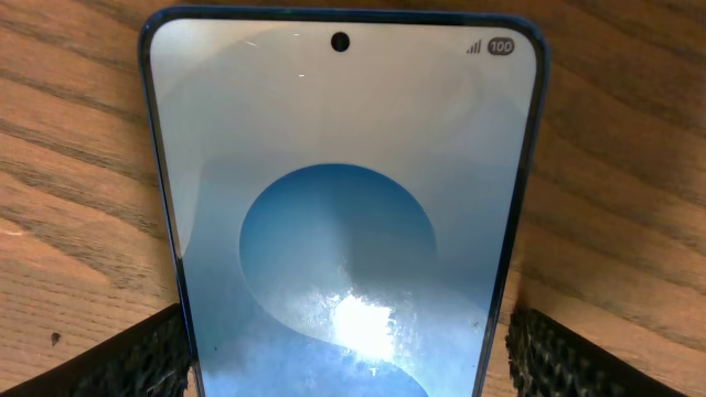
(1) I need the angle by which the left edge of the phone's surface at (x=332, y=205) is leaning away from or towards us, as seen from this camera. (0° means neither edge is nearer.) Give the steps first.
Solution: Normal (right, down, forward): [-0.03, 0.36, -0.93]
Result: Away from us by 5°
